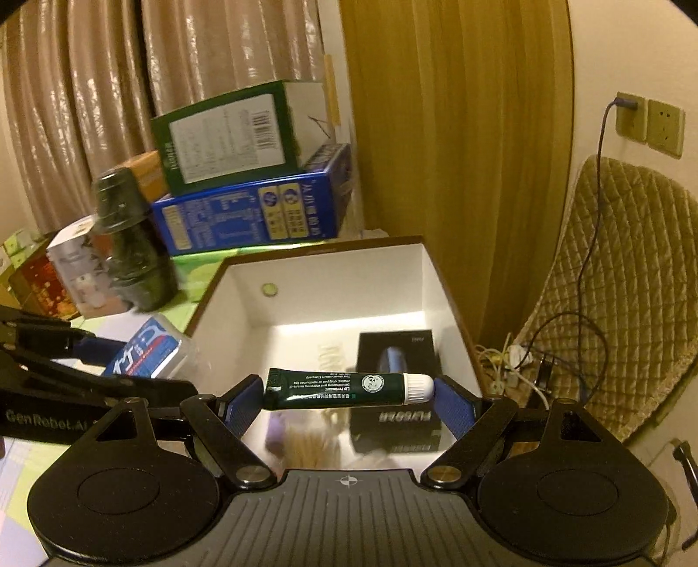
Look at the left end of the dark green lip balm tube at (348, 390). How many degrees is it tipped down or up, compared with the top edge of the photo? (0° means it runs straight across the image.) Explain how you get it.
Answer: Ends: left (262, 389); right (435, 387)
Result: 0 degrees
